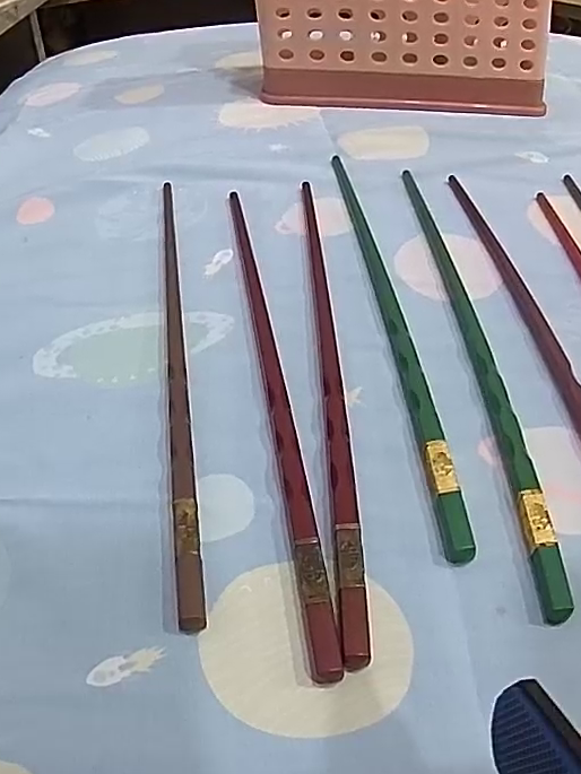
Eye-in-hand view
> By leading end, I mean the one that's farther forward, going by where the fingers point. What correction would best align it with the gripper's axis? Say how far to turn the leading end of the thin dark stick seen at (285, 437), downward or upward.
Turn it down by 35 degrees.
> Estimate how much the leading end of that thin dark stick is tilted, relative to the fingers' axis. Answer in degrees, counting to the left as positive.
5
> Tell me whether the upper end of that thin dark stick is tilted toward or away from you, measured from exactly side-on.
Away.
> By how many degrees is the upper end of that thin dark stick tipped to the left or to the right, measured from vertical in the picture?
Left by 11 degrees.
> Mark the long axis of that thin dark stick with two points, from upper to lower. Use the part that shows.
(231, 192) and (330, 683)
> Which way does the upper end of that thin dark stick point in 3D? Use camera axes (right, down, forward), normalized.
[-0.15, -0.68, 0.72]
